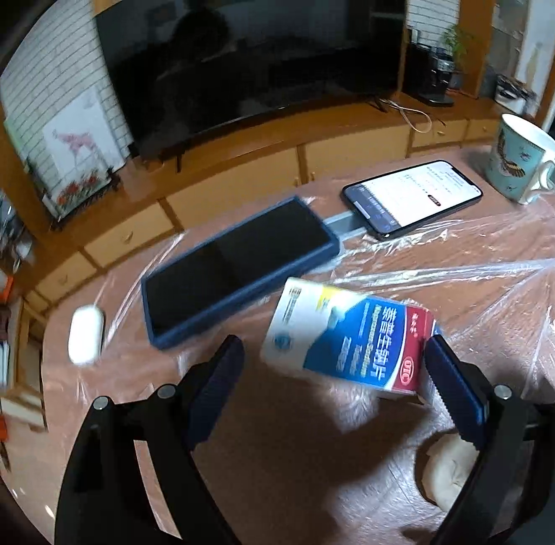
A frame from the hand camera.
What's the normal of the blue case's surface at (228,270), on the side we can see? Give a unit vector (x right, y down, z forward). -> [-0.19, -0.54, -0.82]
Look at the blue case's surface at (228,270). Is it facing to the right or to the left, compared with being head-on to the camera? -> Left
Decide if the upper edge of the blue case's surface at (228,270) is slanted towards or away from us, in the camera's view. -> Away
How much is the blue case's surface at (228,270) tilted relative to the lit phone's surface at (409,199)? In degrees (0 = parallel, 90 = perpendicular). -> 1°
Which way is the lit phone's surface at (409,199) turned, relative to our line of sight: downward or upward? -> Up
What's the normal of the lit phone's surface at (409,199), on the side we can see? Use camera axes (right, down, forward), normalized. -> [-0.19, -0.52, -0.83]
